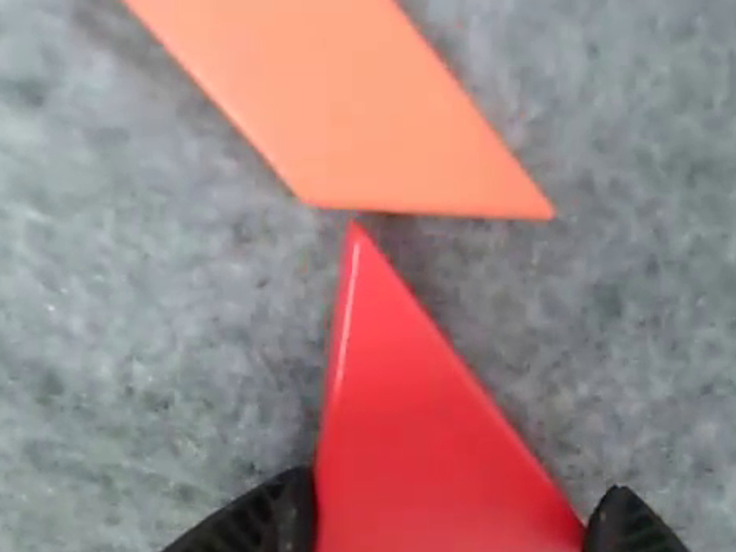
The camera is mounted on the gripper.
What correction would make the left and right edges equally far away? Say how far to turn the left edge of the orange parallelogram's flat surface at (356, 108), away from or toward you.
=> turn it away from me by 4°
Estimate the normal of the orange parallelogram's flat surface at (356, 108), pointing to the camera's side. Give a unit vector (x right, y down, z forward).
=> x=0.09, y=0.23, z=-0.97
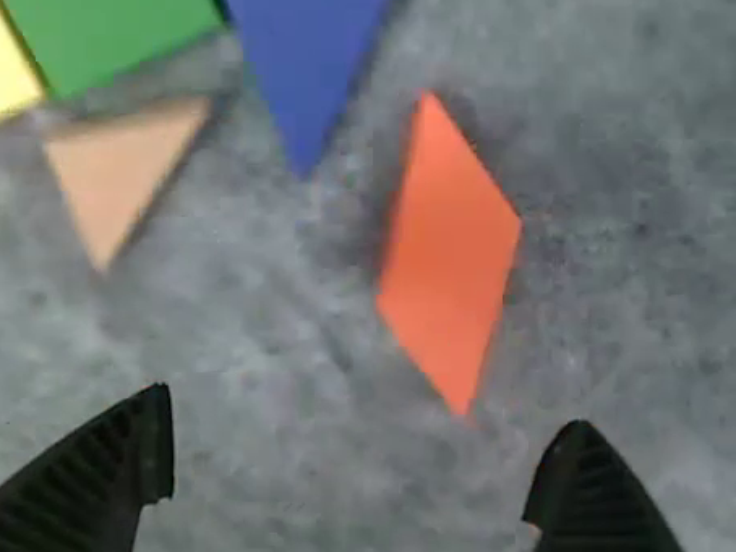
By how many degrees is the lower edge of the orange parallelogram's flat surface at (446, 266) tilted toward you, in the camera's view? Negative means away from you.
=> -24
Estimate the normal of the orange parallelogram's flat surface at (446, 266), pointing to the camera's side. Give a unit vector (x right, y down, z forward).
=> x=0.07, y=0.42, z=-0.91
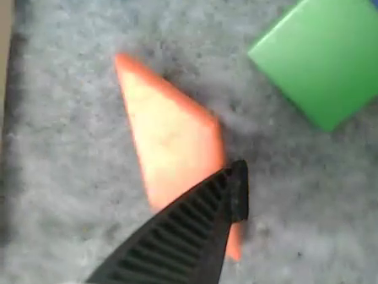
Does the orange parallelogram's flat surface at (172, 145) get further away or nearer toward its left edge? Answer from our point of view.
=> further away
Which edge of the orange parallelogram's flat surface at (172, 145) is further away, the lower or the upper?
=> lower
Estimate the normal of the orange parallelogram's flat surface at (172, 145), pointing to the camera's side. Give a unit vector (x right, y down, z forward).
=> x=-0.27, y=0.31, z=-0.91
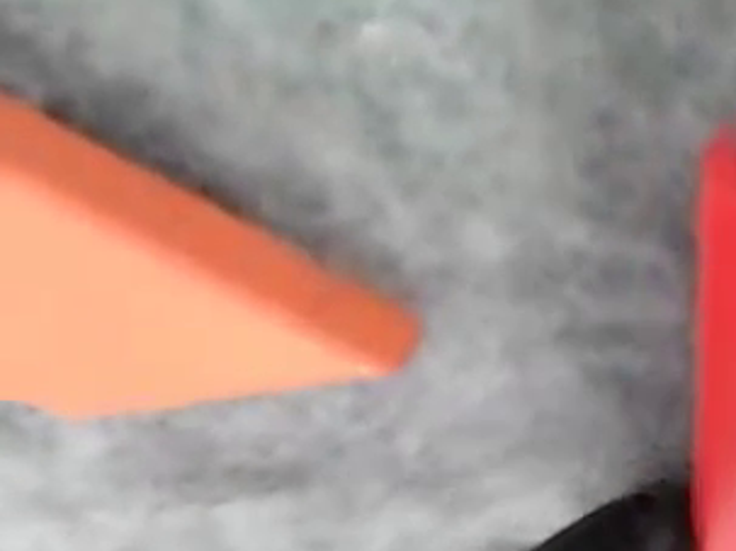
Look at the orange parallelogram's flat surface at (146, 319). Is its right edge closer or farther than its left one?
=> closer
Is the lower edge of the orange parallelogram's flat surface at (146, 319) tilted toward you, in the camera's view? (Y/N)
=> N
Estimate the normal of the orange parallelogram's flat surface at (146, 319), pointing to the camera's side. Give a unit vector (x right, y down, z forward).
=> x=-0.39, y=0.55, z=-0.74
